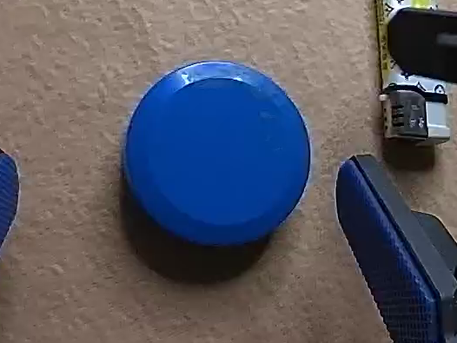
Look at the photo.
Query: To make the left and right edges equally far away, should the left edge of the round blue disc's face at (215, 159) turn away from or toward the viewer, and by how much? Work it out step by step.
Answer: Normal (right, down, forward): (0.21, -0.08, -0.97)
Result: Turn it 11° away from the viewer.
